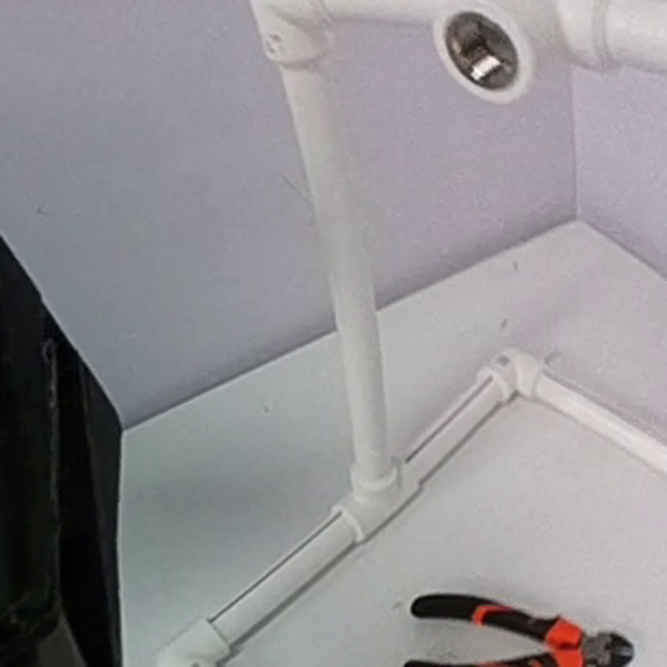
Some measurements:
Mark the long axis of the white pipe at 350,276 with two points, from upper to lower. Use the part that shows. 304,62 and 375,493
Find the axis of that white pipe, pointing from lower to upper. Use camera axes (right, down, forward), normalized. [-0.12, -0.77, -0.63]
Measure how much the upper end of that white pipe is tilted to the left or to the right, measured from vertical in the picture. 9° left
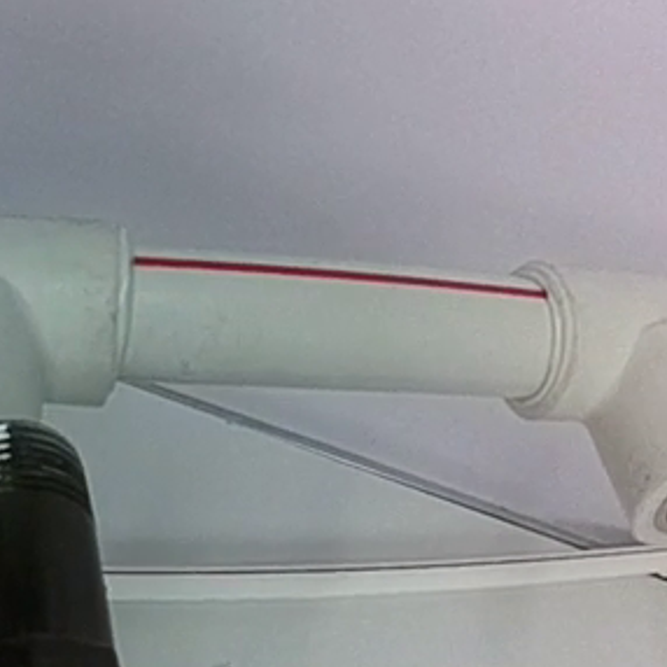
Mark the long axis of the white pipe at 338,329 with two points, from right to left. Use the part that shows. 550,347 and 125,316
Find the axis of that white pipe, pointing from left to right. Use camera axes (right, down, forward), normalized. [0.94, 0.06, 0.35]
